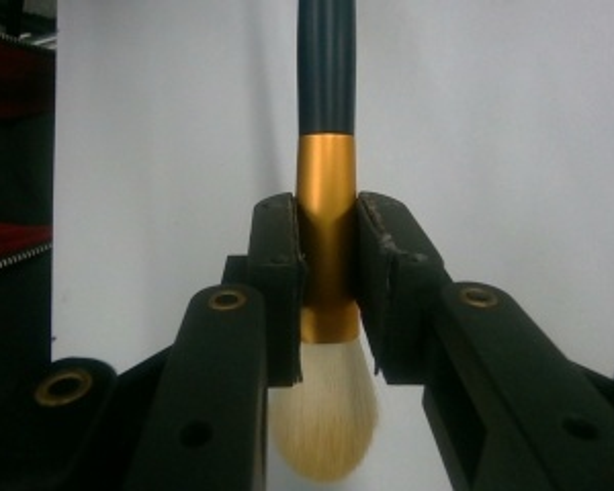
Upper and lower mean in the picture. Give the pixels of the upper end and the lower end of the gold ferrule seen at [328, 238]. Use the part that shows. [325, 134] and [331, 342]
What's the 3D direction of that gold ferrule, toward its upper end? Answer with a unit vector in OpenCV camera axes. [-0.03, -0.98, -0.19]
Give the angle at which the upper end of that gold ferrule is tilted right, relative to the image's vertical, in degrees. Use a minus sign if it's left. -1
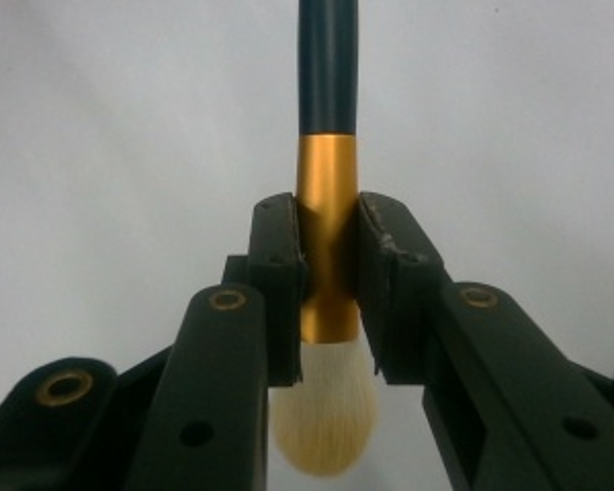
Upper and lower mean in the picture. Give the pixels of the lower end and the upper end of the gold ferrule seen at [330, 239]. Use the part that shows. [333, 342] and [327, 135]
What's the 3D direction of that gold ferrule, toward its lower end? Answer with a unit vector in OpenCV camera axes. [0.04, 0.95, 0.30]
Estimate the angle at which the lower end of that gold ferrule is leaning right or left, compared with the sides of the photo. 2 degrees right
